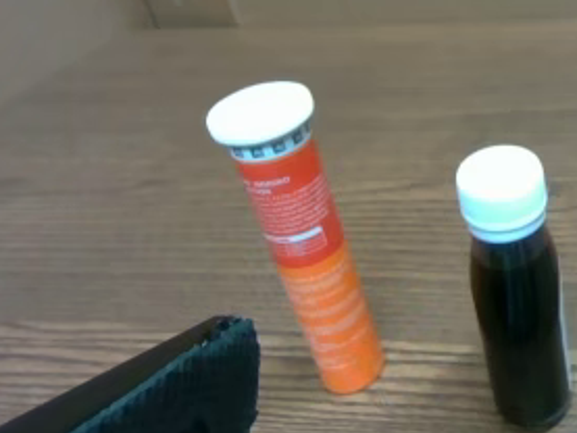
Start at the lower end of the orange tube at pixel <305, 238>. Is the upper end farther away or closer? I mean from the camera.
Closer.
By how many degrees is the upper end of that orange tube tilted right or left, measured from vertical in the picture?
20° left.
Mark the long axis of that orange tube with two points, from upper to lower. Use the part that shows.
<251, 86> and <361, 391>
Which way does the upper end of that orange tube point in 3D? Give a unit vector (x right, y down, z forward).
[-0.28, -0.77, -0.58]
